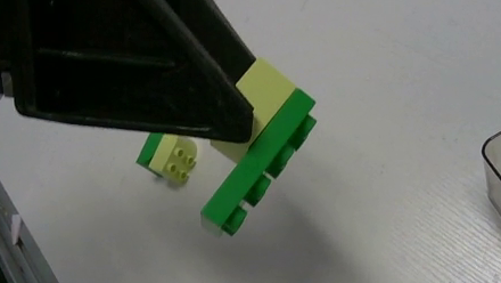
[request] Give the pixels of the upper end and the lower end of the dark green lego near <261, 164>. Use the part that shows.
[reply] <311, 98> and <213, 228>
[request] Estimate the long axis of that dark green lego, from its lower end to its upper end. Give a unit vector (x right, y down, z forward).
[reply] [0.59, -0.73, 0.34]
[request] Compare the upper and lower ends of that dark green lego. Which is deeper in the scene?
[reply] The upper end.
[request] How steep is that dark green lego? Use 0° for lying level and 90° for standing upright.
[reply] 11 degrees.
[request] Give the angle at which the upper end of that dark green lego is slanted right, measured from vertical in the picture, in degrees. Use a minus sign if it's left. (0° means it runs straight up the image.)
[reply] 37
